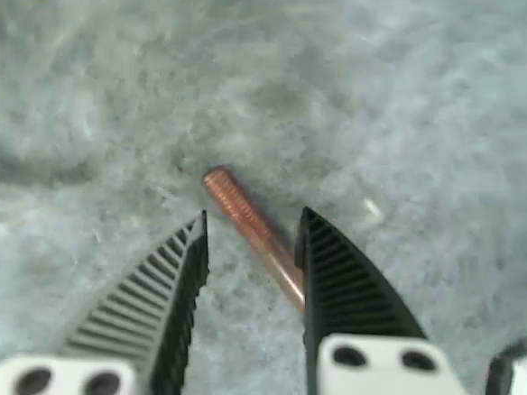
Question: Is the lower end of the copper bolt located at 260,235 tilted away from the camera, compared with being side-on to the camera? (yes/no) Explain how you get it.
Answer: Ends: lower 310,305; upper 212,169
Axis, upper to lower (right, down, forward): (0.57, 0.80, 0.18)
Result: Yes.

